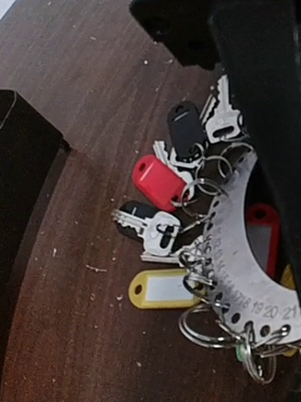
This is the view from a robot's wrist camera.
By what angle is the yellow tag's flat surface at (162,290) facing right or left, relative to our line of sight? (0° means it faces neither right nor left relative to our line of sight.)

Left by 35 deg

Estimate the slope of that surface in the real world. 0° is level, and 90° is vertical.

2 deg

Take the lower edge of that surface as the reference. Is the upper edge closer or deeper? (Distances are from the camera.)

Deeper

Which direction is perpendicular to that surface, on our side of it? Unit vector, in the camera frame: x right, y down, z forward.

(-0.57, -0.36, -0.74)

